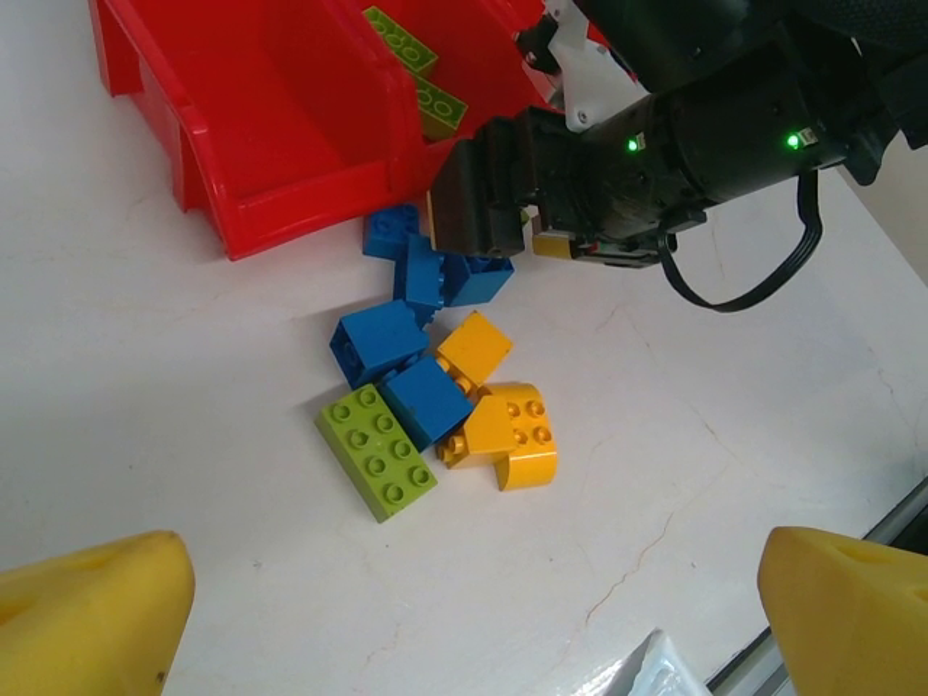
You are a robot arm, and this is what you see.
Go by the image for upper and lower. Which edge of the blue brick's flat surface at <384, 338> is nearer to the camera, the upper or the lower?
The lower edge.
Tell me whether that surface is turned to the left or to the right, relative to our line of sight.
To the right.
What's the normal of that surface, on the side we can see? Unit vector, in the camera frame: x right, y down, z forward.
x=0.37, y=-0.45, z=-0.81
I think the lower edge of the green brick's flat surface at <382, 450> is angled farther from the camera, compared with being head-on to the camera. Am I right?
No.
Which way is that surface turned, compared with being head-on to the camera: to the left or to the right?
To the right.
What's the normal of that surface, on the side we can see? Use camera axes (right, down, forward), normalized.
x=0.34, y=-0.40, z=-0.85
